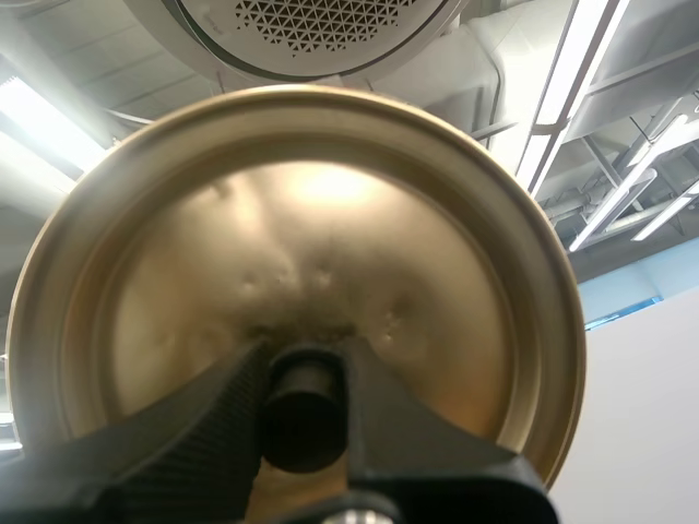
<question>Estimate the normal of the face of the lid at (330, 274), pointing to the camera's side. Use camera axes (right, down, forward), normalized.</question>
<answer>x=0.00, y=0.13, z=-0.99</answer>
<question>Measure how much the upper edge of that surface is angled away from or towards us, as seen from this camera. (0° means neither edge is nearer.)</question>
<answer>Towards by 9°.</answer>
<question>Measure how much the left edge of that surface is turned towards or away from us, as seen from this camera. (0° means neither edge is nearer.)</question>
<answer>Away by 2°.</answer>
